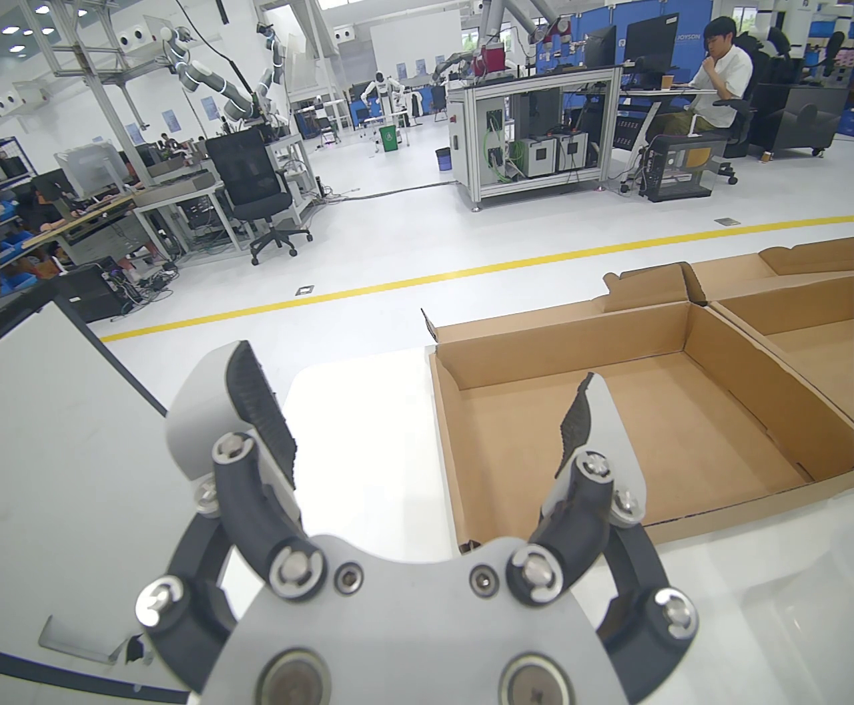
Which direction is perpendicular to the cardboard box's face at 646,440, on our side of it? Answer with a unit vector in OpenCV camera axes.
(-0.15, -0.77, -0.62)
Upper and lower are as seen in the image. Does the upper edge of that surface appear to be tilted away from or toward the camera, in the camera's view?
Away.
